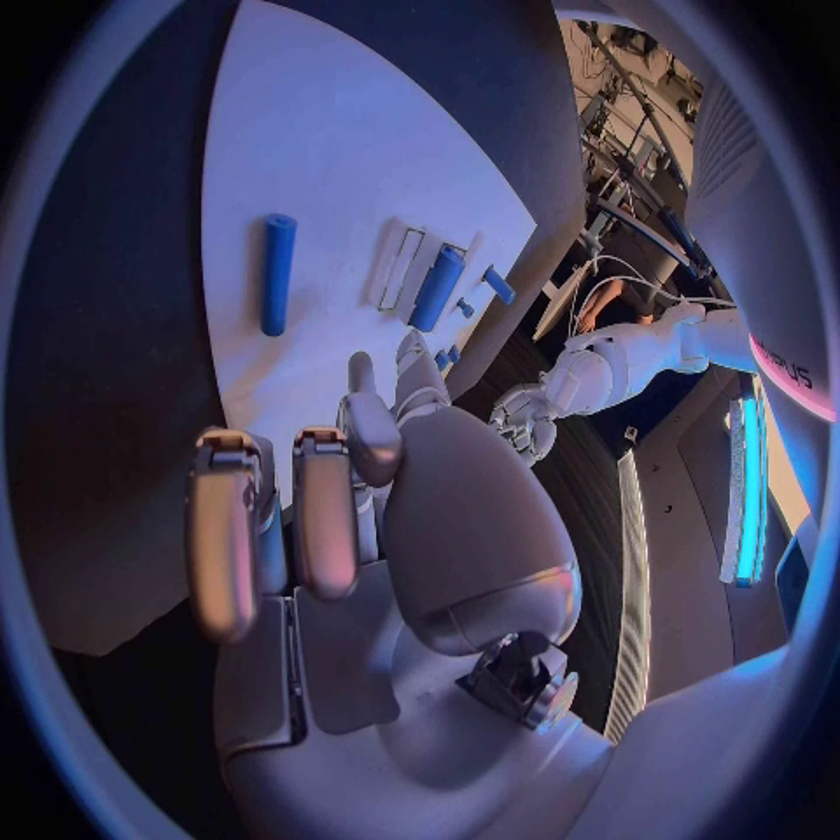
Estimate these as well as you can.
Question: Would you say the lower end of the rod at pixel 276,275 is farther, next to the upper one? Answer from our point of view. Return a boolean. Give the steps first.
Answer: Ends: lower 273,335; upper 282,215
Axis, upper to lower (right, down, forward): x=-0.43, y=0.60, z=0.68
Result: true

